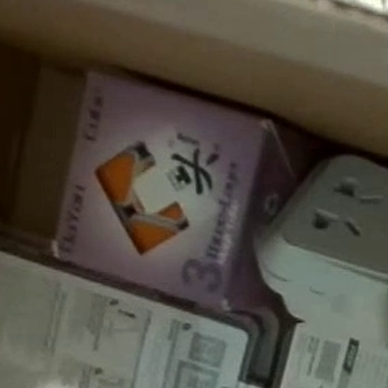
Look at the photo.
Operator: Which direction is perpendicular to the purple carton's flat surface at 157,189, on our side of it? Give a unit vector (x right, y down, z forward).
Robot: (-0.43, -0.15, -0.89)
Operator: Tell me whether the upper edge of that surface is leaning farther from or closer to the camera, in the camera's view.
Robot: farther
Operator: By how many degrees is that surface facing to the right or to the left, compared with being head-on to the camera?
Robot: left by 27 degrees
